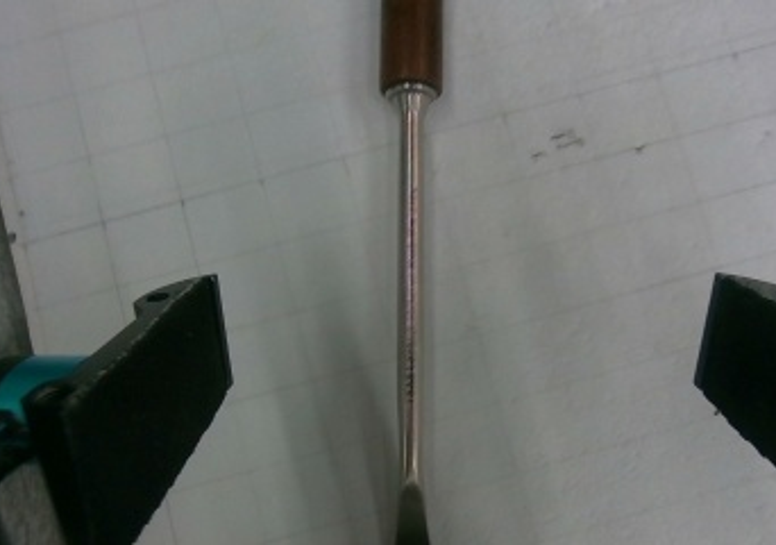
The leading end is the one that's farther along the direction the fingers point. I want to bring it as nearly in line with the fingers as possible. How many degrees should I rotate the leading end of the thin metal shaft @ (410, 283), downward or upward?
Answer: turn it downward by 68°
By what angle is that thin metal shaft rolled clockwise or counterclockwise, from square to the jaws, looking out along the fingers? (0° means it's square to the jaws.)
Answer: 0°
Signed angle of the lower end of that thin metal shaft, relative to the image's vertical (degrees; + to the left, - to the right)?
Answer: 0
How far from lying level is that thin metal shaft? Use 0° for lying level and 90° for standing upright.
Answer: 1°
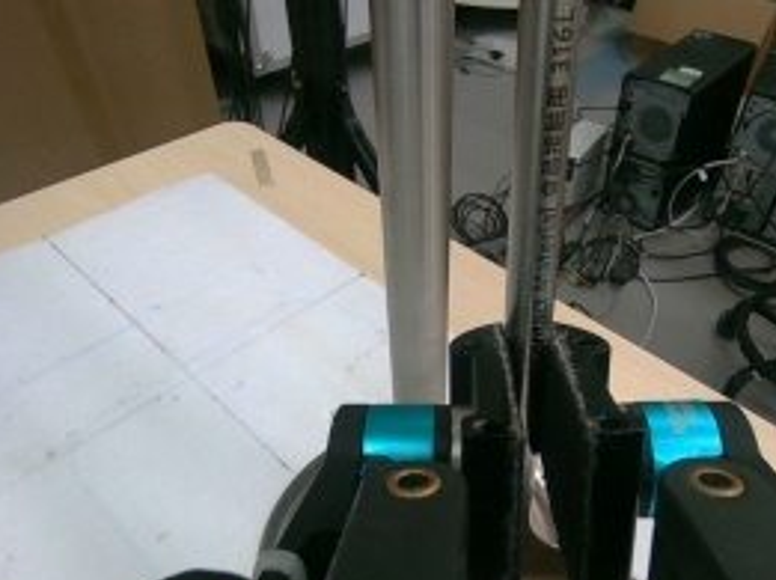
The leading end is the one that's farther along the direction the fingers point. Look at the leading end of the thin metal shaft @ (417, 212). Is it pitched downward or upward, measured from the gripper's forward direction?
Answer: downward
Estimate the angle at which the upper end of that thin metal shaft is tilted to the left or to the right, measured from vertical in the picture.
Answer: to the left by 1°
